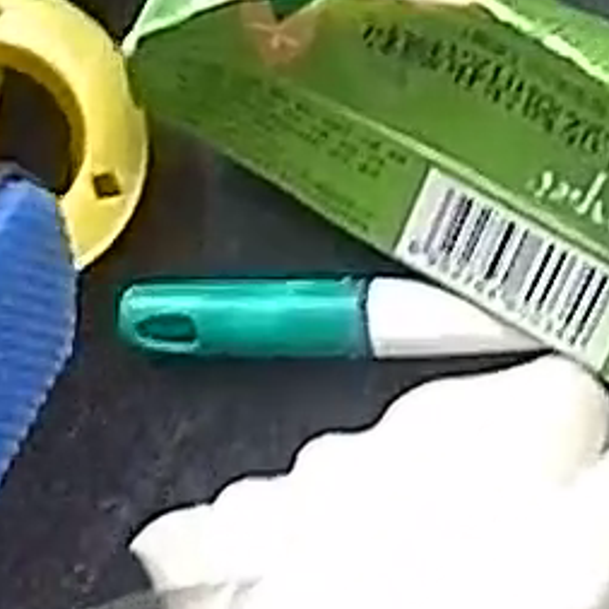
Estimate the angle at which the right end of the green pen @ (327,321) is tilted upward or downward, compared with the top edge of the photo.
down by 1°
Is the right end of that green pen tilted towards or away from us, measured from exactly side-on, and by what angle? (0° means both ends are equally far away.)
towards by 16°
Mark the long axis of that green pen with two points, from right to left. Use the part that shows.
(539,322) and (116,312)
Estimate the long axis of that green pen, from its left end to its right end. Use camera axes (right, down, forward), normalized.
[0.96, 0.01, -0.29]
